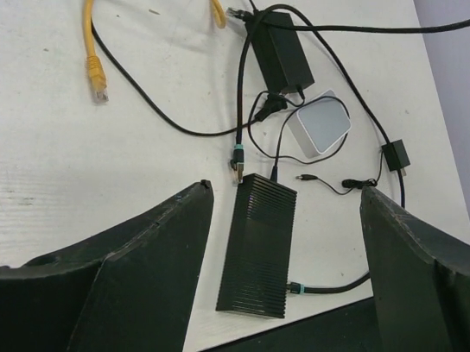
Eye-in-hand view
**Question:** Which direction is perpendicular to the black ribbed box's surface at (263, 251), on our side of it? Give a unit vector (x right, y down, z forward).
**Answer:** x=0.57, y=-0.22, z=-0.79

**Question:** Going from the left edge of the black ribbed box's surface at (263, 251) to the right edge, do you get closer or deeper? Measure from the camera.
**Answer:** Deeper.

